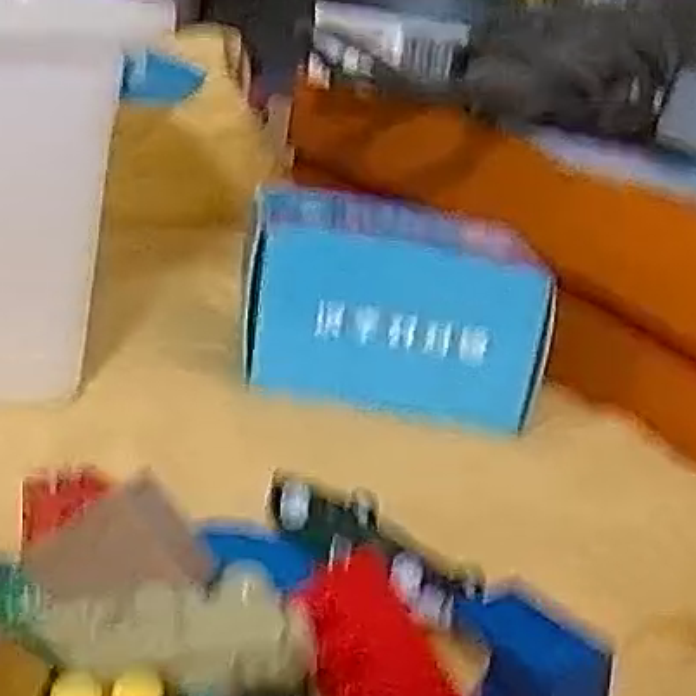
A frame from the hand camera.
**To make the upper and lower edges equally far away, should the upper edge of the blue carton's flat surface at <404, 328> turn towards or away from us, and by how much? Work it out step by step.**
Normal (right, down, forward): (0.08, 0.19, -0.98)
Result: Turn it away from us by 10°.

